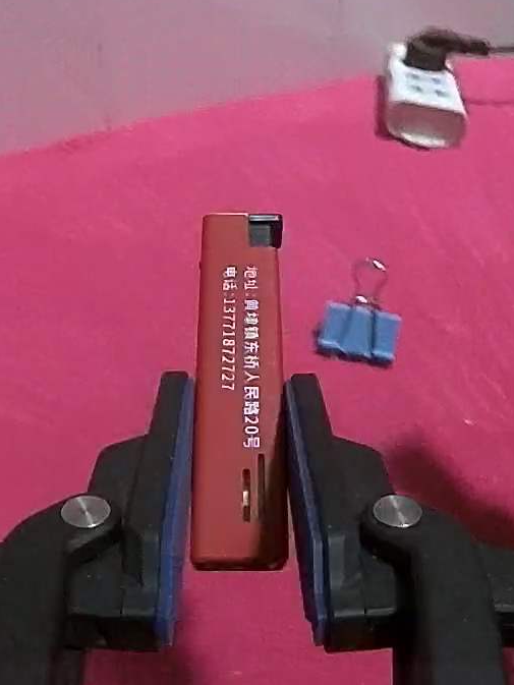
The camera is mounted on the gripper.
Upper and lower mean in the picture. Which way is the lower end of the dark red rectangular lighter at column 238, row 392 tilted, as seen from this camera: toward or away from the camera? Toward the camera
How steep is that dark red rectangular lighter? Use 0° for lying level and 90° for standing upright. 12°
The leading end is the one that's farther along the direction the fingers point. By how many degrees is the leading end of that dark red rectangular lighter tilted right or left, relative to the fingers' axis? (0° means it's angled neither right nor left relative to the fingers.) 1° right
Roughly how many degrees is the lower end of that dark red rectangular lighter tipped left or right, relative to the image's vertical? 1° left
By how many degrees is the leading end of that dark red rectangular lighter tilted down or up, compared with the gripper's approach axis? 34° up
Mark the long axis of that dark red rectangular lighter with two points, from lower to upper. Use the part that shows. column 235, row 569 and column 240, row 214
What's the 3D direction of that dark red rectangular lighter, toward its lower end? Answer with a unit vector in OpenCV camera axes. (0.01, 0.85, -0.53)
